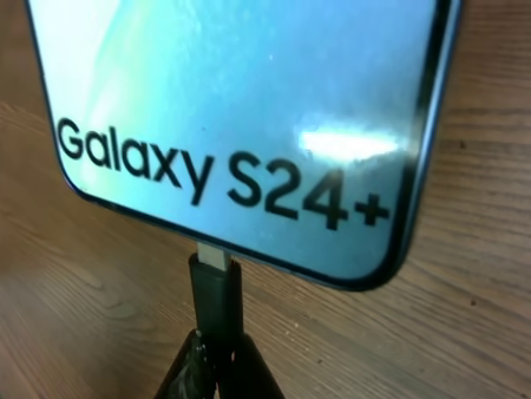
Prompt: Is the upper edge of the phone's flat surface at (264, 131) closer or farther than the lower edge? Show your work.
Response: Normal (right, down, forward): (-0.44, 0.29, -0.85)
Result: Closer

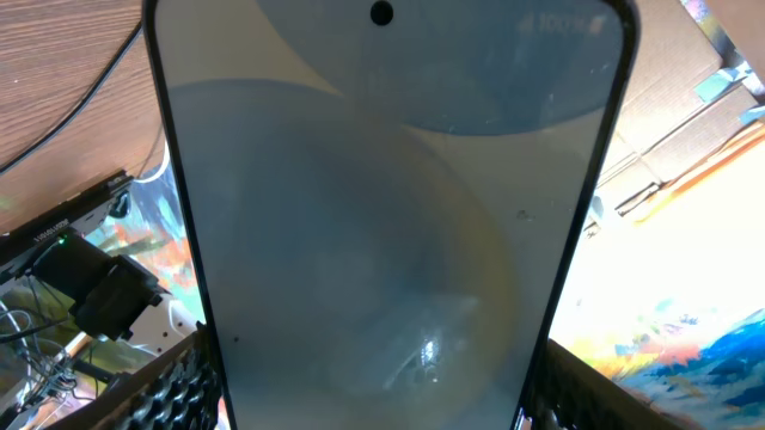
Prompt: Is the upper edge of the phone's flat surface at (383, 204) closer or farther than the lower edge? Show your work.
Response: Normal (right, down, forward): (-0.04, 0.39, -0.92)
Result: Closer

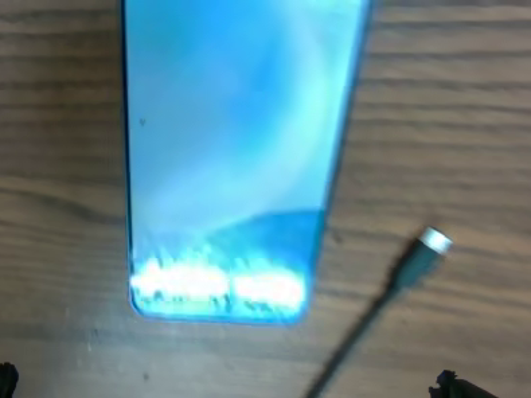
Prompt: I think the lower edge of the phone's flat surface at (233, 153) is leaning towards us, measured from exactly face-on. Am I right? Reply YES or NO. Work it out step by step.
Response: Normal (right, down, forward): (0.08, 0.41, -0.91)
Result: NO

